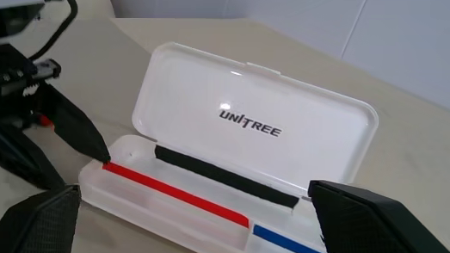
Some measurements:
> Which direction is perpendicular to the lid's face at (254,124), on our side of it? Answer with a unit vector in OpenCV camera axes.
[-0.04, -0.02, -1.00]
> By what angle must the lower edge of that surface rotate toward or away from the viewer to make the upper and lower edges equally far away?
Turn it away from the viewer by 2 deg
